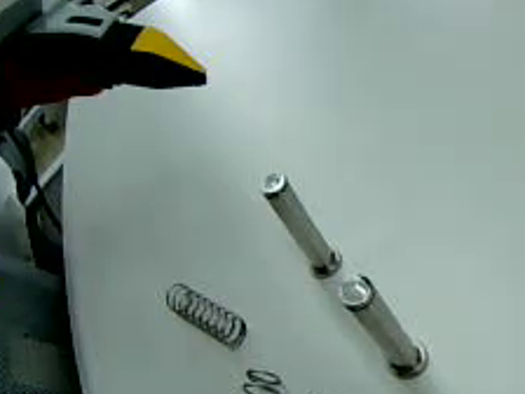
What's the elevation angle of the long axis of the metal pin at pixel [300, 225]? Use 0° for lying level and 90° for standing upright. 89°
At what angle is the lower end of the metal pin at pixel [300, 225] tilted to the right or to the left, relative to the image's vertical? To the right by 34°
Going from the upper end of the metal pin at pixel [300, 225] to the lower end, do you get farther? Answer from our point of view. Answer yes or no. Yes
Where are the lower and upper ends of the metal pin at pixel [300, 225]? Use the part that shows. [333, 273] and [268, 176]
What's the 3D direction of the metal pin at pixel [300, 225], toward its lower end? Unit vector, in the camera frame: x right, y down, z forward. [0.46, 0.63, 0.62]
